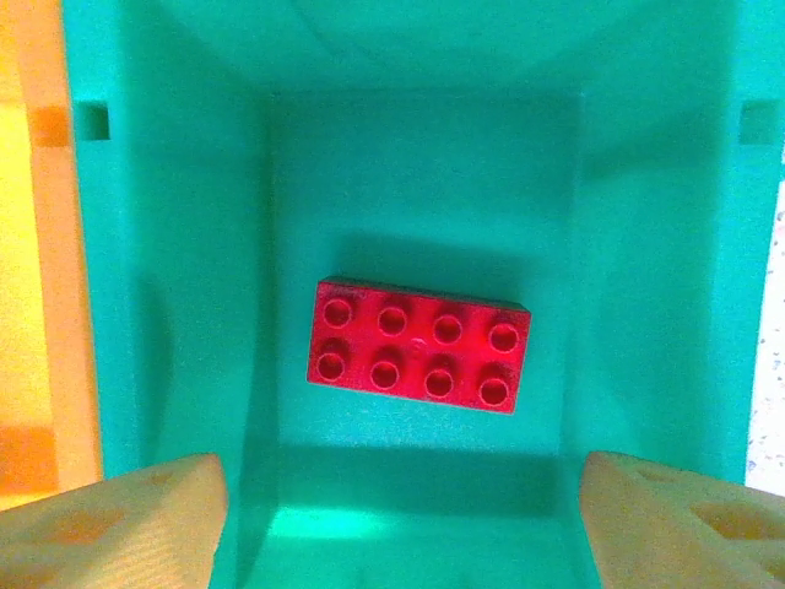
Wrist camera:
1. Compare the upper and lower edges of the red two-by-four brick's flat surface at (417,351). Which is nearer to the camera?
the upper edge
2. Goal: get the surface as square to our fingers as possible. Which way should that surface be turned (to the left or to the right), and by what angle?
turn it to the right by 3 degrees
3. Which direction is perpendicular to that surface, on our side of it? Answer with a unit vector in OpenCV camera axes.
x=-0.06, y=0.13, z=-0.99
